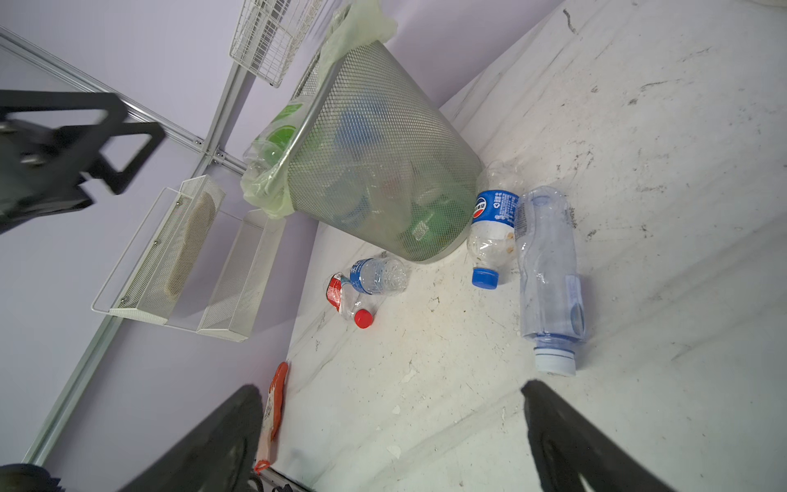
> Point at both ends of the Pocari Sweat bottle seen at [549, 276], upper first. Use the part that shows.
[544, 186] and [555, 374]
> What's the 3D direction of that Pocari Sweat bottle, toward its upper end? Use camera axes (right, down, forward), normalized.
[0.18, -0.90, 0.39]
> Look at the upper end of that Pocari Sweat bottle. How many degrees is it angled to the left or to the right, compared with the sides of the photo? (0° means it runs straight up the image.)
3° to the left
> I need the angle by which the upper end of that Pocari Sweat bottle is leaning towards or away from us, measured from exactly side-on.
22° away from us
